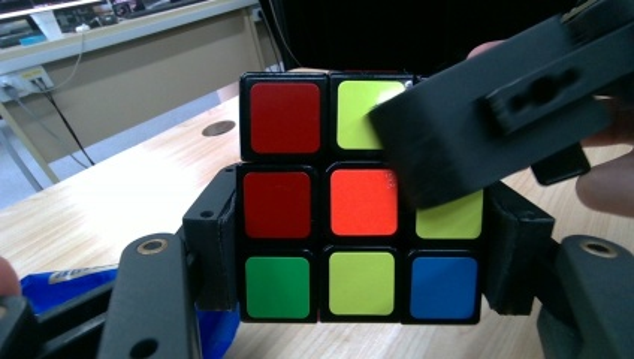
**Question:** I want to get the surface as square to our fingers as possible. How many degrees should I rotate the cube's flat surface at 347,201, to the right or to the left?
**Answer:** Turn it 3 deg right

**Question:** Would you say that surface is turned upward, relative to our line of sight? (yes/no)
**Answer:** No

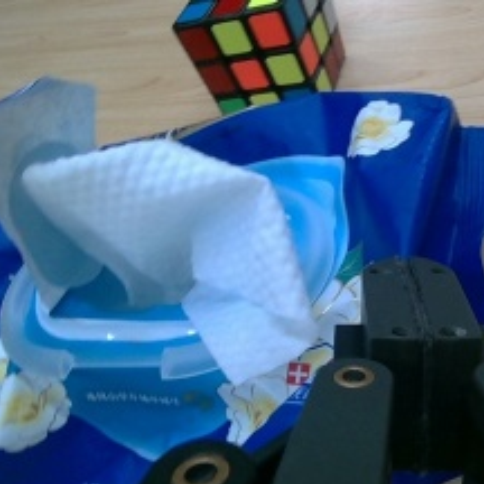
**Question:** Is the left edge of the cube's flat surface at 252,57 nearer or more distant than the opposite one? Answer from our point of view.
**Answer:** More distant

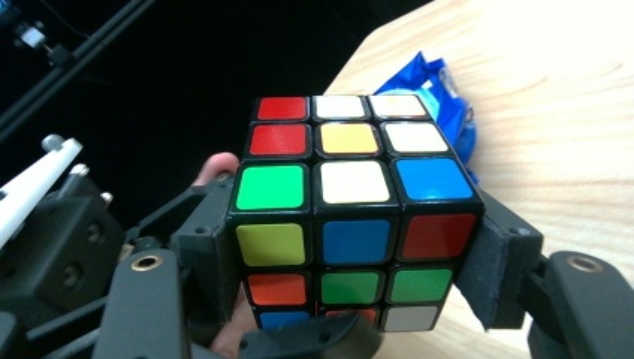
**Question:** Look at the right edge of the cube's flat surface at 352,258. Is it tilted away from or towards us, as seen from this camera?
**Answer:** Away

